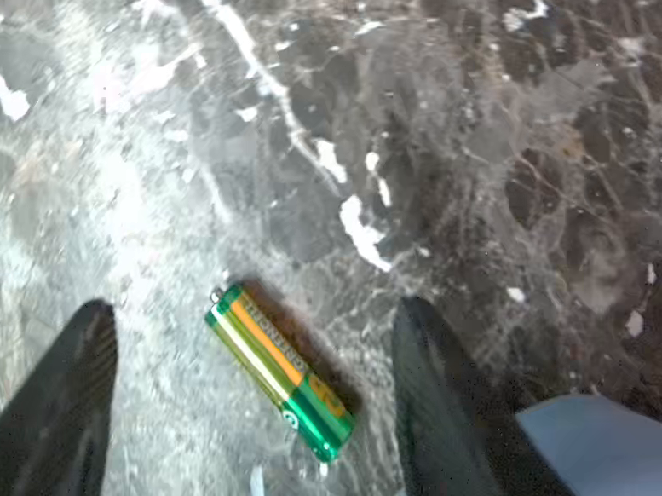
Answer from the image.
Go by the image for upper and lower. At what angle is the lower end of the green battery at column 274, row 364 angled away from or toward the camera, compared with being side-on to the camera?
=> away from the camera by 7 degrees
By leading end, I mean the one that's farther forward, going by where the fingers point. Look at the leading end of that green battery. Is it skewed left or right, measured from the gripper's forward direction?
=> left
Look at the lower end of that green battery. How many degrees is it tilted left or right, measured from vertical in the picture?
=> right by 39 degrees
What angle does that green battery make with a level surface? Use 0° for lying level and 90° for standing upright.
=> 0 degrees
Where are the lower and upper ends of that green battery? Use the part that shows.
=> column 342, row 448 and column 214, row 289
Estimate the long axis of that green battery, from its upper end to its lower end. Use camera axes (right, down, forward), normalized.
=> [0.71, 0.70, 0.07]
